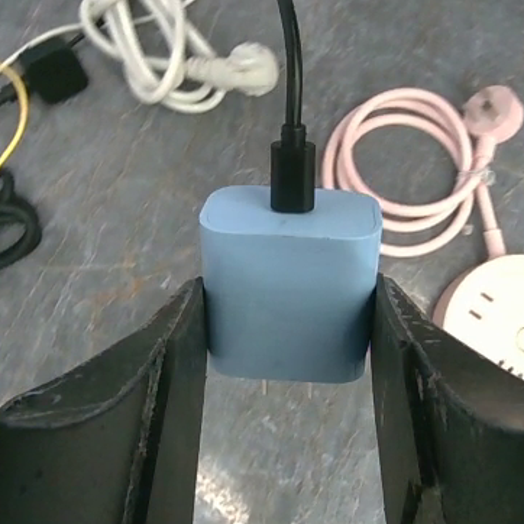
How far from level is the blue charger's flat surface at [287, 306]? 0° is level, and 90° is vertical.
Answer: 40°.
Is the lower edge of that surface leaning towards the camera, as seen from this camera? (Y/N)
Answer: N
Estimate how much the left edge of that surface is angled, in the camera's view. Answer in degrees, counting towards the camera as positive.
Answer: -4
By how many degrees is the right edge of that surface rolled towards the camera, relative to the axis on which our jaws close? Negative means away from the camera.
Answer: 3
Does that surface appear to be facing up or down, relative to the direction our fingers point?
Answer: Up.
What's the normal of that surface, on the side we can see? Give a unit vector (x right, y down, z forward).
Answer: [-0.10, 0.49, -0.86]
